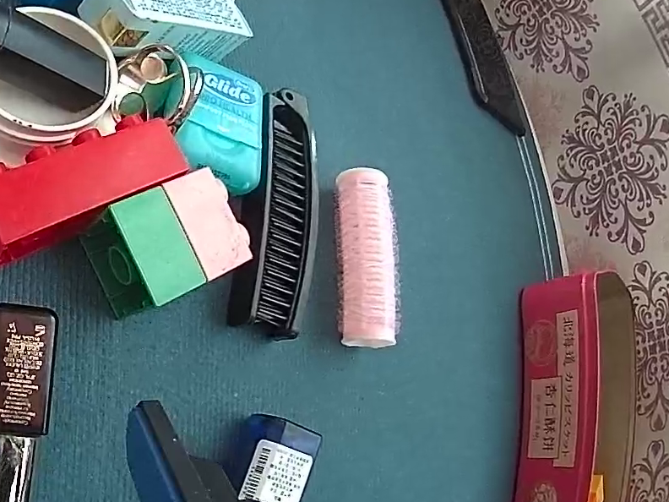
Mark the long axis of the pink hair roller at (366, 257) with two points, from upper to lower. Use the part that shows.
(357, 168) and (369, 347)
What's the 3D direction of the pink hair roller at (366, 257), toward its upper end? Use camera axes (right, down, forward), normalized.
(-0.05, -0.95, 0.31)
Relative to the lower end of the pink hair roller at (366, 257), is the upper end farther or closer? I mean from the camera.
farther
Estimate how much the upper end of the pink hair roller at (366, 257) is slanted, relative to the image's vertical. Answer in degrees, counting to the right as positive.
-4
